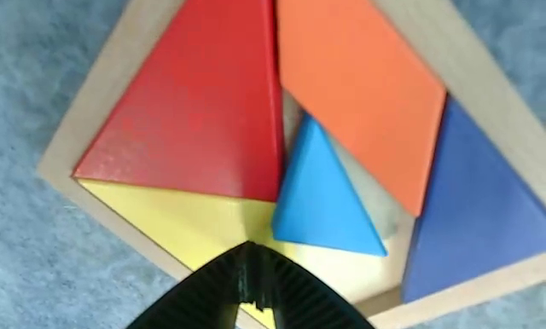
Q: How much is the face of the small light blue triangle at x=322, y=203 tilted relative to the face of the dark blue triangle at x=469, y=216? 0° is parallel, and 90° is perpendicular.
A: 9 deg
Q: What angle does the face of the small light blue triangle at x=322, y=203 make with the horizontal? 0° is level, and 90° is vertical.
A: 9 deg
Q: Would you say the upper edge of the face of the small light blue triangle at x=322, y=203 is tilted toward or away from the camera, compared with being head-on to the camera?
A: Toward the camera
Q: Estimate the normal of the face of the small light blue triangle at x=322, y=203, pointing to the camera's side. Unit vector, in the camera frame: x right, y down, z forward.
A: x=-0.11, y=0.51, z=-0.86
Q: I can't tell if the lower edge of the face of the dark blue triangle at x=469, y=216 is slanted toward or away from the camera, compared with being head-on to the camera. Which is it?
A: Away from the camera
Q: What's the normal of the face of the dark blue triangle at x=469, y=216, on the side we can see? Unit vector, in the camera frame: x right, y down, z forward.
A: x=-0.26, y=0.53, z=-0.81
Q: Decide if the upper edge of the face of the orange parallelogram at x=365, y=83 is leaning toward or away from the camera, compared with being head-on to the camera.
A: Toward the camera
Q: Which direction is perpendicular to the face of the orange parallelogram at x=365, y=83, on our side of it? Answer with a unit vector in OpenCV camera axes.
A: x=-0.23, y=0.50, z=-0.83
